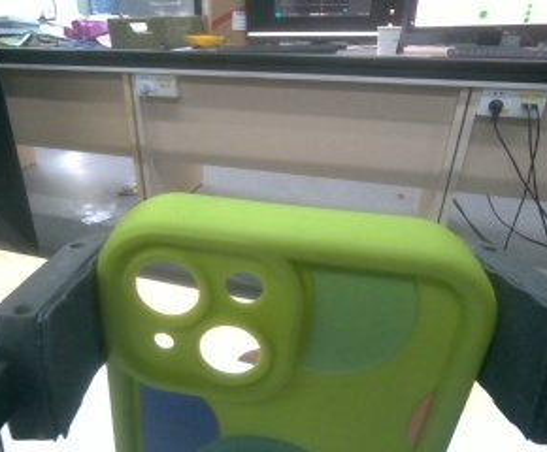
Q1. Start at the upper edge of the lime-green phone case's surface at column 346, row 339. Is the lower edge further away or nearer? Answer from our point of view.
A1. Further away

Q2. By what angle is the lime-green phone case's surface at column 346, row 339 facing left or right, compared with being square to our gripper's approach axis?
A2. Left by 6°

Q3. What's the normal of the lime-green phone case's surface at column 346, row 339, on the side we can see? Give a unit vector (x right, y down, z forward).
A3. [-0.02, 0.30, -0.95]

